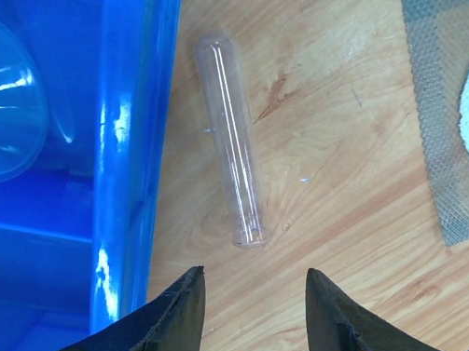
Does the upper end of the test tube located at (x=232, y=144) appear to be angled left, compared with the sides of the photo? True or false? true
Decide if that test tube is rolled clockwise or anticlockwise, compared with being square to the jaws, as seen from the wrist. anticlockwise
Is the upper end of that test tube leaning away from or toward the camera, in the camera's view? toward
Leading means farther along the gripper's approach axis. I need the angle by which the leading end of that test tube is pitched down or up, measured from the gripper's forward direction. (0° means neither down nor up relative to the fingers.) 63 degrees up
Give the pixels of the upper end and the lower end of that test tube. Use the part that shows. (x=211, y=31) and (x=252, y=247)
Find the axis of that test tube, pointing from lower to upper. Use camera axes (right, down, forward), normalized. [-0.18, -0.94, -0.28]
